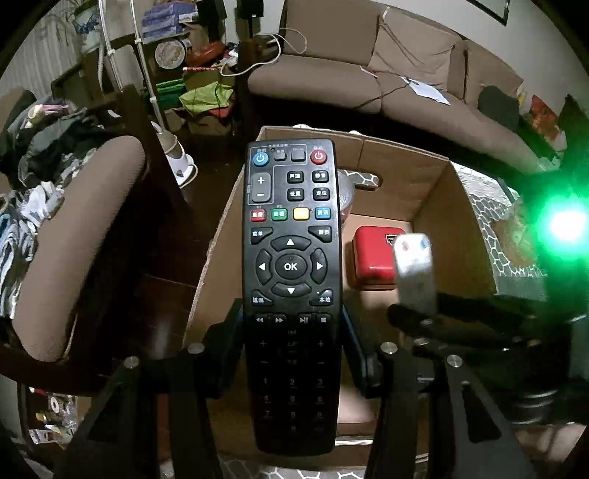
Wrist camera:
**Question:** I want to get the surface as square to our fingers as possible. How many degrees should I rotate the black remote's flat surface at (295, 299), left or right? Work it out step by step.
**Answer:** Normal (right, down, forward): [-0.05, -0.15, -0.99]
Fingers: [-0.01, -0.23, 0.97]
Result: turn it 4 deg right

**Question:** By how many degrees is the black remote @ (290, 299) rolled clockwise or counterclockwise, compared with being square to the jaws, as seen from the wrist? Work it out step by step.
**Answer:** Ends: upper (284, 139); lower (298, 455)
Axis, lower to upper (right, down, forward): [-0.04, -0.99, 0.16]
Fingers: [-0.01, -0.23, 0.97]
Result: 3 deg counterclockwise

